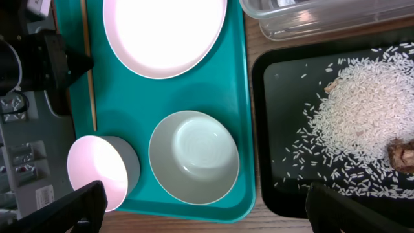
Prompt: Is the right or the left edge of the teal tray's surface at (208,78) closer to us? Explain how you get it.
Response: Normal (right, down, forward): x=-0.33, y=0.12, z=-0.94
Result: Right

